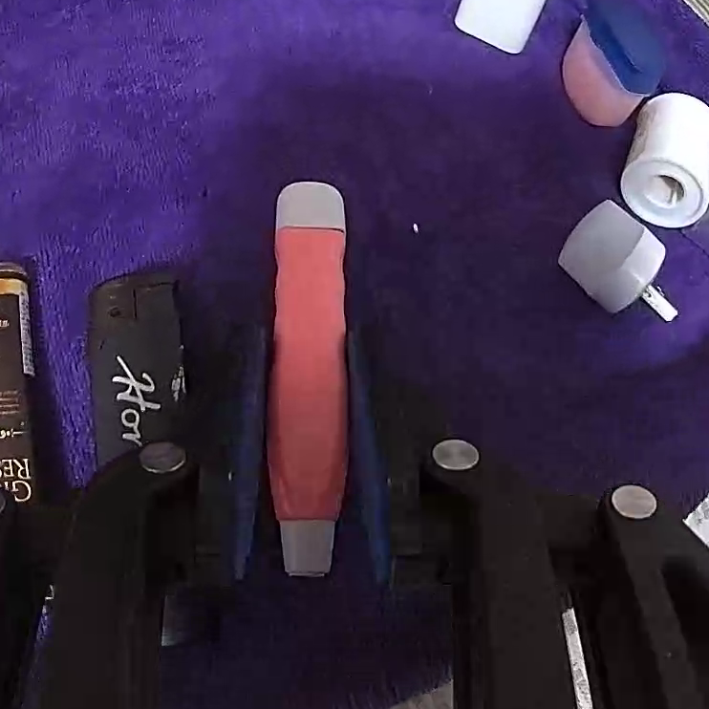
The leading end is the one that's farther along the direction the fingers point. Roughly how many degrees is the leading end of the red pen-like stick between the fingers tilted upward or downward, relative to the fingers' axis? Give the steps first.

Ends: upper (308, 182); lower (308, 576)
Axis, lower to upper (right, down, forward): x=-0.03, y=-0.96, z=0.27
Fingers: x=-0.09, y=-0.51, z=0.85
Result: 43° up

